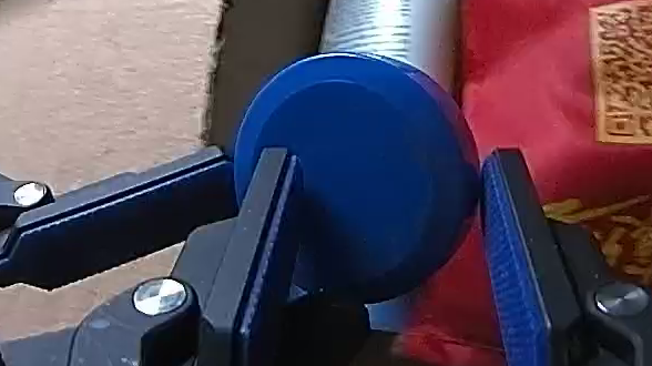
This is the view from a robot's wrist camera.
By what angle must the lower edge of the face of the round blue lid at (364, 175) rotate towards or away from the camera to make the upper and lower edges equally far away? Turn it towards the camera by 6°.
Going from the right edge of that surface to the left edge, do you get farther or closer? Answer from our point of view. Farther.
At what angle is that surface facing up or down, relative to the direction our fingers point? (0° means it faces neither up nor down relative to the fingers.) Up by 24°.
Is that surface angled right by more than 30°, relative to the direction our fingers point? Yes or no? No.
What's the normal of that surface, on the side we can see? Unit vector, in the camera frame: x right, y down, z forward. [-0.33, 0.11, -0.94]
